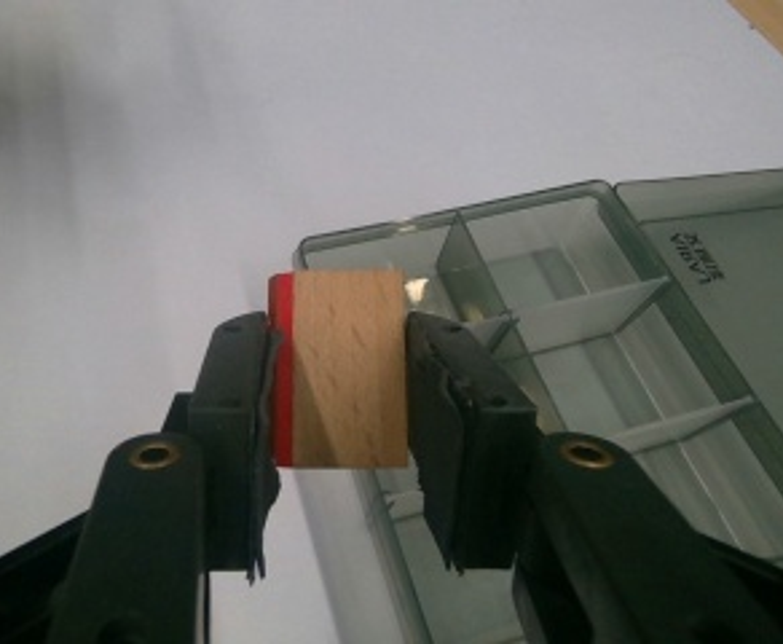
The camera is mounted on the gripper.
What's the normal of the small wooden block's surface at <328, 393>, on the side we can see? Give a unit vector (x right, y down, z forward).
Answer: [-0.01, 0.08, -1.00]
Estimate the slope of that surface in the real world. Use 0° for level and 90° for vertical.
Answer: 35 deg
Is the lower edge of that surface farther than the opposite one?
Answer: yes
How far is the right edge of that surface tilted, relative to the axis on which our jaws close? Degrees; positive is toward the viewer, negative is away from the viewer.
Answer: 11
